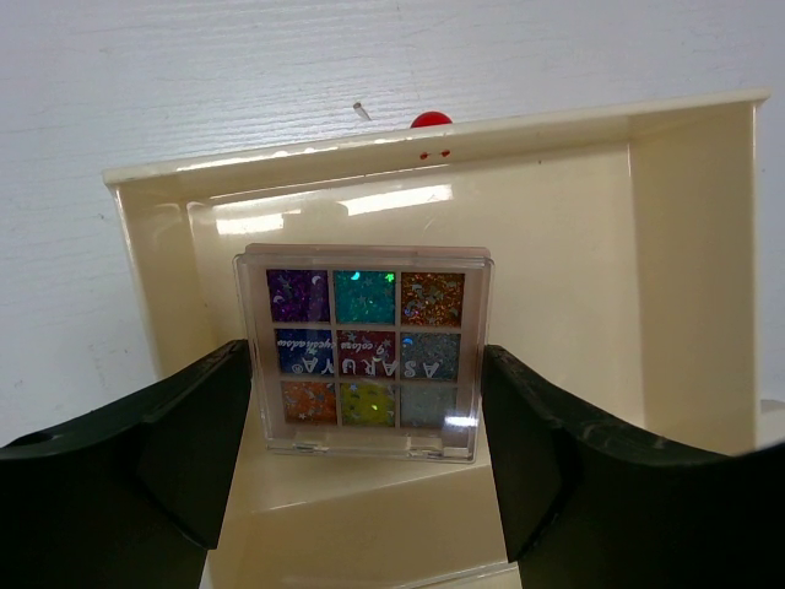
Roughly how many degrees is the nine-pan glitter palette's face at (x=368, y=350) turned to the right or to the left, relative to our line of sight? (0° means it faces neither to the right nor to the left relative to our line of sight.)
to the left by 5°

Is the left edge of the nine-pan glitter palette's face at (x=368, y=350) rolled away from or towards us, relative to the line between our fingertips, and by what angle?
away from us by 2°

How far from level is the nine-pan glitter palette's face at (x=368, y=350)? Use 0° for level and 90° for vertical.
17°

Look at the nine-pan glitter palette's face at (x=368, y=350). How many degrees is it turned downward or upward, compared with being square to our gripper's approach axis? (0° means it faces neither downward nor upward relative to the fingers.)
upward by 29°

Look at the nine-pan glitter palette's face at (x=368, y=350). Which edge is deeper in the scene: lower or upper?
the lower edge

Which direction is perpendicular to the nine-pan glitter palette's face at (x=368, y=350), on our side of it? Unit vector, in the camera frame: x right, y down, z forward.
[-0.02, 0.36, -0.93]

